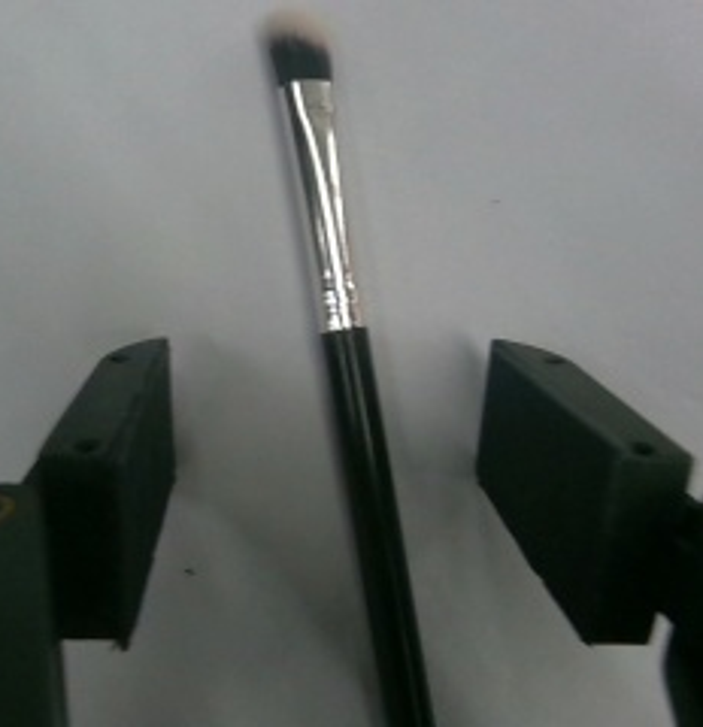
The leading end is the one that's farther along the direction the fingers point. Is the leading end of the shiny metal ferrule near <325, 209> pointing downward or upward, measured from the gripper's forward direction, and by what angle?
up by 71°
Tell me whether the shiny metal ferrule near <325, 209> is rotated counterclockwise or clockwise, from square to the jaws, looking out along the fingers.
CCW
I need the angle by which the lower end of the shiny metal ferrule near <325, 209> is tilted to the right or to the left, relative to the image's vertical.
right by 9°
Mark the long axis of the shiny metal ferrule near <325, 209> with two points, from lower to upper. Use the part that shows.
<343, 329> and <305, 80>
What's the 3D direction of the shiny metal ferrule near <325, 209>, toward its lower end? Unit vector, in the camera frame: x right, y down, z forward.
(0.15, 0.99, 0.00)
